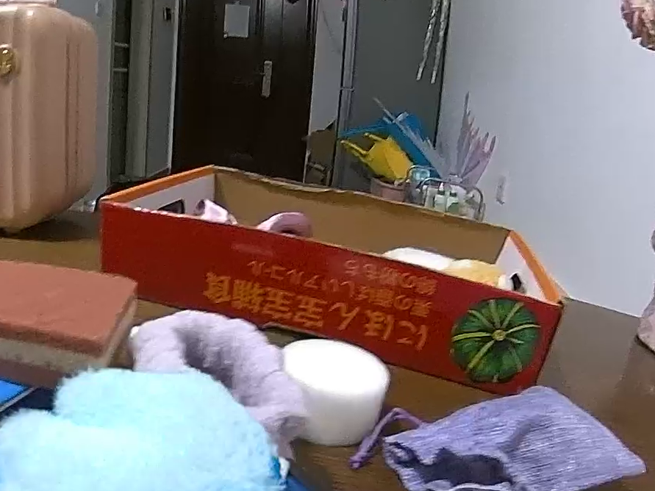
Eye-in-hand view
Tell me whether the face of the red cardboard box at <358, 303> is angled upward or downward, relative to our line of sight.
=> Down.
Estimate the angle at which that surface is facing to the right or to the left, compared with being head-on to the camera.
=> 8° left.
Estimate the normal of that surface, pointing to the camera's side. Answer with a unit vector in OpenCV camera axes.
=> [-0.18, 0.28, -0.94]
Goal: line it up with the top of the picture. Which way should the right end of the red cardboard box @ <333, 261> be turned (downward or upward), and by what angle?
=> Turn it 13° up.
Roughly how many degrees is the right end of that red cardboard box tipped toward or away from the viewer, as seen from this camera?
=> 7° toward.
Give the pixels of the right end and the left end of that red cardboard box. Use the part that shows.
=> <560, 322> and <98, 215>
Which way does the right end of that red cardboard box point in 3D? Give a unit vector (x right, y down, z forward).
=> [0.97, 0.20, -0.12]
